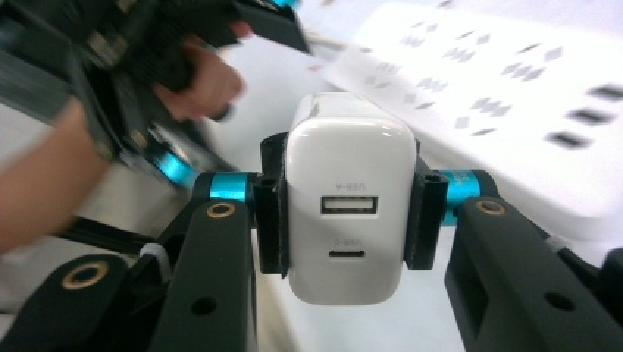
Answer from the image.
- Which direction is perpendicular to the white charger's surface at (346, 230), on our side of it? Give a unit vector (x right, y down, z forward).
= [-0.05, 0.34, -0.94]
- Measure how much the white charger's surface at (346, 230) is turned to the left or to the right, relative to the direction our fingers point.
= 3° left.
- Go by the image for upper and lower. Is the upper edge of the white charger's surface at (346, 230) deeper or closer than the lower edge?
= Closer.
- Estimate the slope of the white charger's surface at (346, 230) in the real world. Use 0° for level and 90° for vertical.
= 57°.
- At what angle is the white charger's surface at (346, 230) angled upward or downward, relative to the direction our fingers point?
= 2° down.
